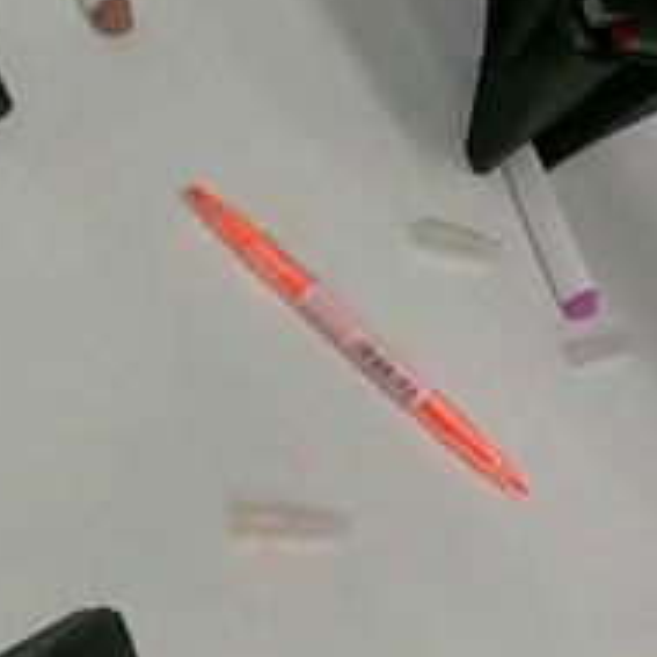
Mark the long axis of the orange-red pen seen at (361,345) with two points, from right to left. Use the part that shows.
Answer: (523,495) and (190,187)
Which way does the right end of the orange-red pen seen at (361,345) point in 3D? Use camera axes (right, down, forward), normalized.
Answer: [0.73, 0.68, 0.03]
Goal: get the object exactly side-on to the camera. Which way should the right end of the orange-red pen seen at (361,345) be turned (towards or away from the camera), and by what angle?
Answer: turn it 3 degrees towards the camera
